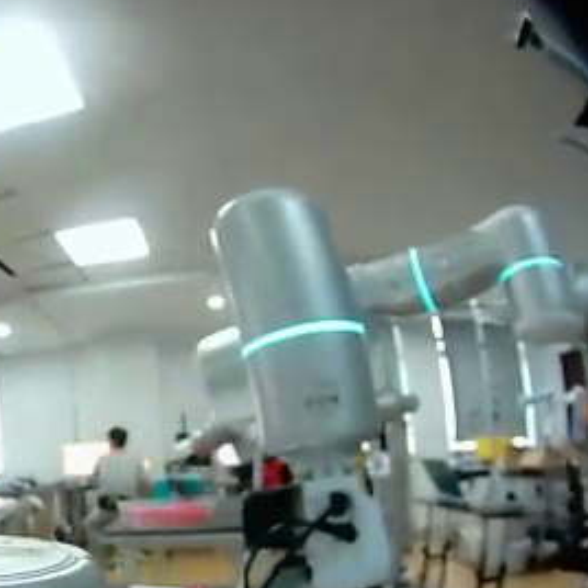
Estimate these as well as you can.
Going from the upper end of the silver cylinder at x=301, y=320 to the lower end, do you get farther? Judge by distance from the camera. no
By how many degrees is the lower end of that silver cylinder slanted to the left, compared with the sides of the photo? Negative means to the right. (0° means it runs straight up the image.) -14
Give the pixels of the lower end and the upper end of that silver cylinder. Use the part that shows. x=324, y=456 and x=259, y=190
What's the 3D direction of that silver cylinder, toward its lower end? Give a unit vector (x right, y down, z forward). x=0.23, y=0.93, z=-0.30
